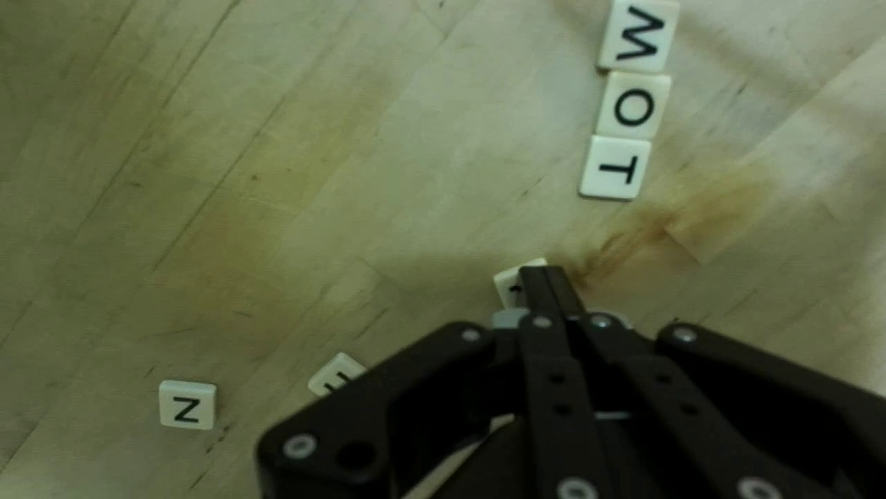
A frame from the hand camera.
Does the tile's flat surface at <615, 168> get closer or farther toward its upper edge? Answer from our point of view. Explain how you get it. Normal (right, down, forward): (0.05, 0.33, -0.94)
Result: Closer
